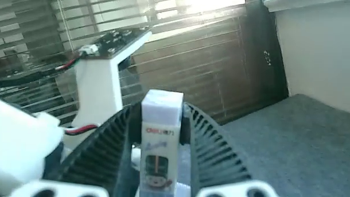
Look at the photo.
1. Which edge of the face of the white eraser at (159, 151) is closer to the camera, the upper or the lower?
upper
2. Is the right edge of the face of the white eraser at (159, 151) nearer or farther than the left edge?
nearer
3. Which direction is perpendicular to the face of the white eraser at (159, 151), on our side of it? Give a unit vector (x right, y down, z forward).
(-0.17, 0.33, -0.93)
